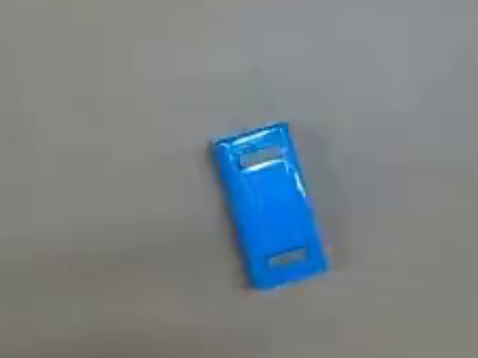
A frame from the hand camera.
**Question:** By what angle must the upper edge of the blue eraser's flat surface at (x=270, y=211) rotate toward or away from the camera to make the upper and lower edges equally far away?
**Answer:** Turn it away from the camera by 3°.

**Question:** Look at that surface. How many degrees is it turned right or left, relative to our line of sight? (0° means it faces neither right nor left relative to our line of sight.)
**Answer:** Right by 6°.

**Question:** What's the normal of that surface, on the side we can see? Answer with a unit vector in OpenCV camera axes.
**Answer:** [0.06, 0.01, -1.00]

